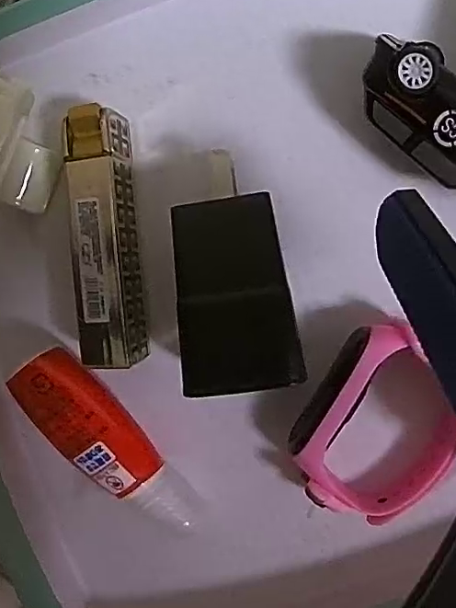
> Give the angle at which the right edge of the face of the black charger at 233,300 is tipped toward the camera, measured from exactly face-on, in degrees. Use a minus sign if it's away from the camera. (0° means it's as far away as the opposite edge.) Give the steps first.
Normal (right, down, forward): (-0.10, 0.01, -1.00)
Result: 5
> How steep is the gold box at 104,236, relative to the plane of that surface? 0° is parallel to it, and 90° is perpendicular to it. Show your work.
Ends: lower 116,369; upper 95,102
Axis, upper to lower (right, down, forward): (0.12, 0.99, 0.06)
Other normal: (-0.10, 0.01, -1.00)
Result: 3 degrees
